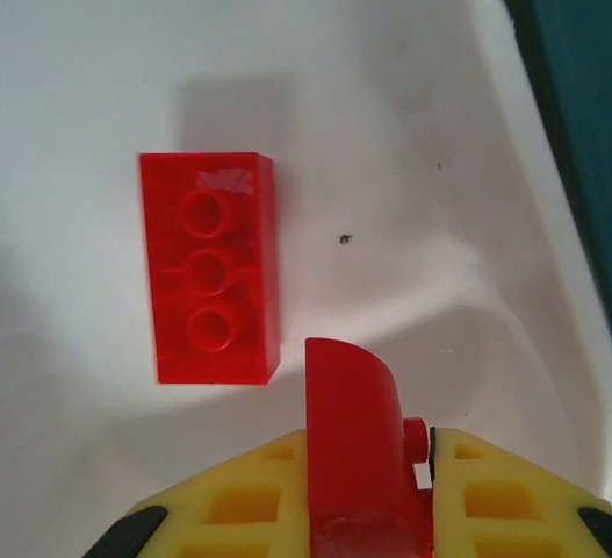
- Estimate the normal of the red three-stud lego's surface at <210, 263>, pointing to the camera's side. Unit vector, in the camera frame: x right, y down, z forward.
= x=-0.21, y=0.18, z=-0.96
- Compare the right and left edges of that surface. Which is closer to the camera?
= The right edge.
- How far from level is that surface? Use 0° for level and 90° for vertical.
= 2°.
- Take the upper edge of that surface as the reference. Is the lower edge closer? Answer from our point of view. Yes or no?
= No.
